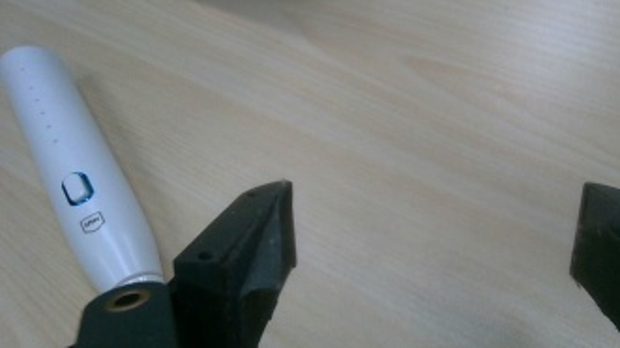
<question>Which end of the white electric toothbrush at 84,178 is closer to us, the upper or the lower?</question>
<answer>Lower</answer>
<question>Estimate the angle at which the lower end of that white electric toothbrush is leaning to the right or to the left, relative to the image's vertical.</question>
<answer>24 deg right</answer>
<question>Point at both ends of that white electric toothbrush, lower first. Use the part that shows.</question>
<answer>135,293 and 24,46</answer>
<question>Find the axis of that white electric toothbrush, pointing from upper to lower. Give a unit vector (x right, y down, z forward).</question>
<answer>x=0.51, y=0.69, z=-0.51</answer>
